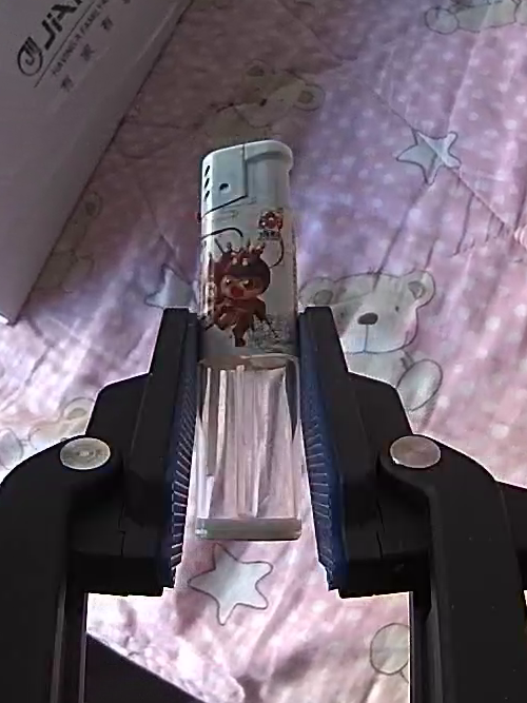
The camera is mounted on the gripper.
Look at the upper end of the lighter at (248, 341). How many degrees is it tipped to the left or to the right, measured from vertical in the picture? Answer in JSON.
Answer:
{"direction": "none", "degrees": 0}
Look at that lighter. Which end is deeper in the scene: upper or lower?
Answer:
Upper
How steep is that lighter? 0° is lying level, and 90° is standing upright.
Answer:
5 degrees
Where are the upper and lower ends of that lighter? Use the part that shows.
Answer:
(246, 140) and (248, 540)
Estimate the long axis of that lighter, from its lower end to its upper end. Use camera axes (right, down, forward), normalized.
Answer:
x=-0.01, y=-0.97, z=0.25
